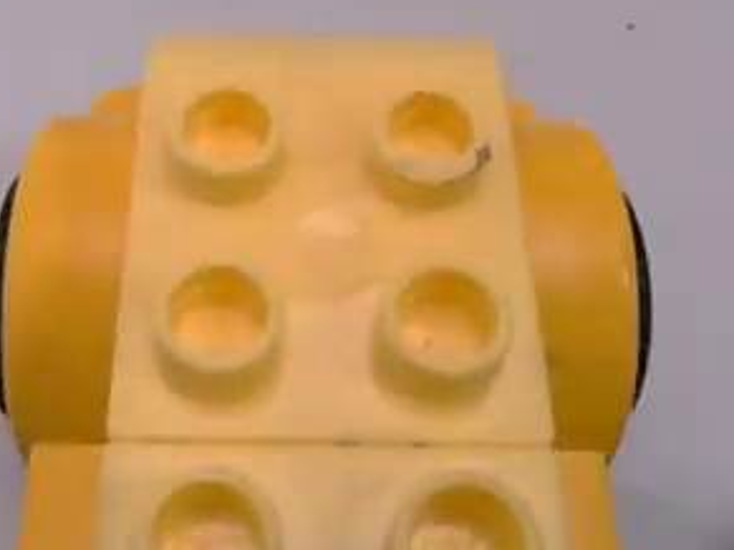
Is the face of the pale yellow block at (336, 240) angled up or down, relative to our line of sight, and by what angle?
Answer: Up by 28°
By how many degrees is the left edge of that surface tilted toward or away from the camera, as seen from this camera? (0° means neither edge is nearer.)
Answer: Toward by 4°
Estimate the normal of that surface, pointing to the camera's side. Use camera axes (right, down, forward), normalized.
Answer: x=0.09, y=-0.44, z=-0.89
